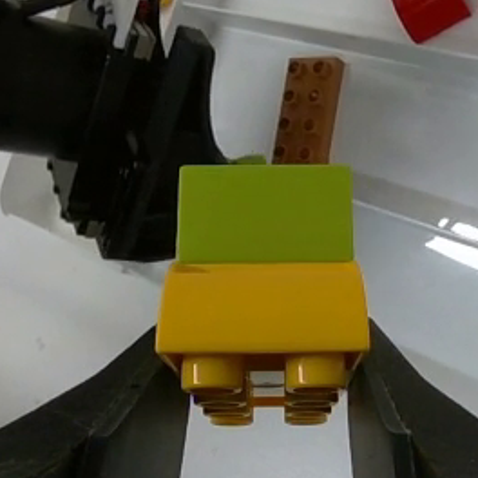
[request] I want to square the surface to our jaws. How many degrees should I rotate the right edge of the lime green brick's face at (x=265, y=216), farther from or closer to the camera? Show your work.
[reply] Normal (right, down, forward): x=-0.06, y=-0.38, z=-0.92
Line between the fingertips: x=1.00, y=0.00, z=-0.09
Result: Turn it 1° closer to the camera
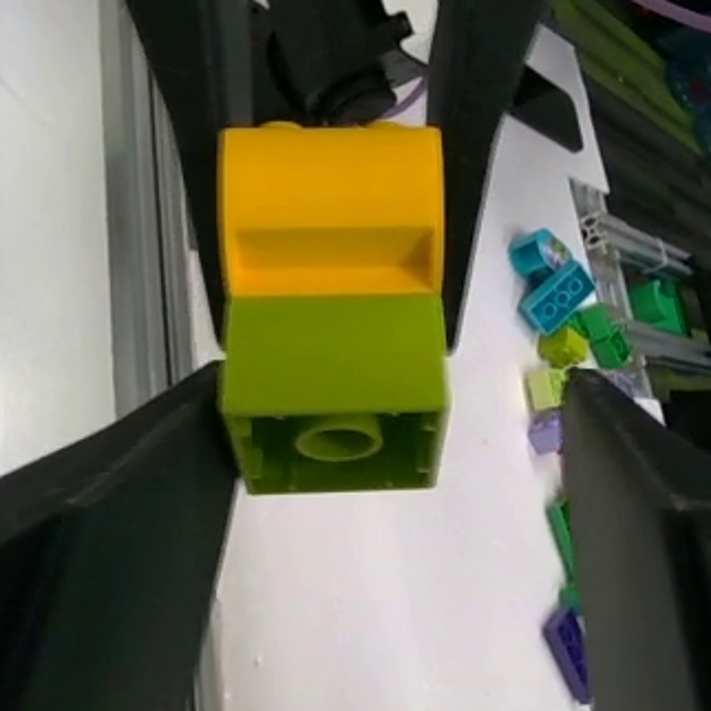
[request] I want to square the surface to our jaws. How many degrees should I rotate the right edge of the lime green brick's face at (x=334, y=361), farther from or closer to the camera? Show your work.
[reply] Normal (right, down, forward): x=-0.01, y=-0.44, z=-0.90
Line between the fingertips: x=1.00, y=0.01, z=-0.09
Result: Turn it 4° closer to the camera
